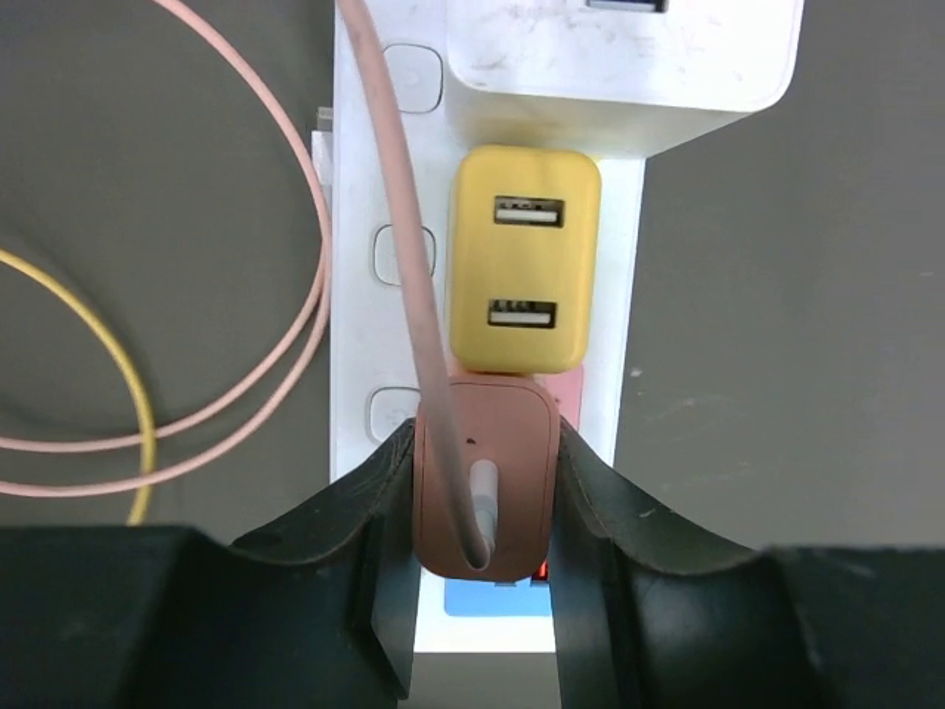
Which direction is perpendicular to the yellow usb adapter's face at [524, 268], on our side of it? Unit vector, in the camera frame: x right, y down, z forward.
(-0.04, 0.21, -0.98)
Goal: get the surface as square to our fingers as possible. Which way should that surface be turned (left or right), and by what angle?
Turn it 1 degree right.
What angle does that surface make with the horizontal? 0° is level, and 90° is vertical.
5 degrees.
